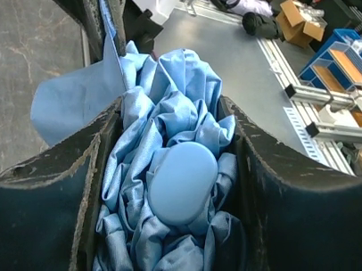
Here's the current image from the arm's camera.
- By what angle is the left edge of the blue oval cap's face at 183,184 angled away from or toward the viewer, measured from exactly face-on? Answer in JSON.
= {"direction": "toward", "degrees": 3}
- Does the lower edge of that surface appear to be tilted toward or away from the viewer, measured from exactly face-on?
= Toward.
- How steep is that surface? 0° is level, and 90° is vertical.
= 32°.
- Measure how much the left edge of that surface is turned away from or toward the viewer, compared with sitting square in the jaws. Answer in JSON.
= {"direction": "toward", "degrees": 2}
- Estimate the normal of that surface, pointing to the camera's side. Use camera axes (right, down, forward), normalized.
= [0.04, -0.32, -0.95]
